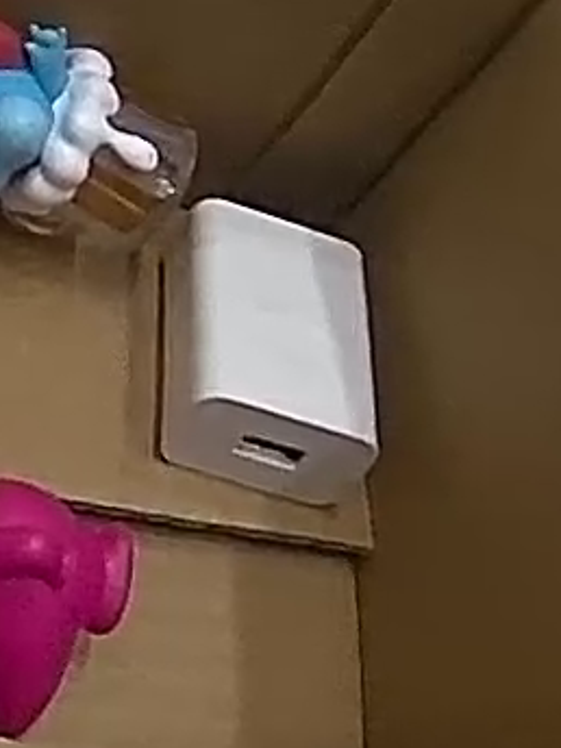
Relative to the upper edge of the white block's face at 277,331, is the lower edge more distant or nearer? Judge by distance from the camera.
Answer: nearer
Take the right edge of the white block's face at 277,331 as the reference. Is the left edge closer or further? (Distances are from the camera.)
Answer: closer
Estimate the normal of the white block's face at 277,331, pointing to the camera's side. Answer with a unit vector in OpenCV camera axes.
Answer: (0.51, -0.46, -0.73)
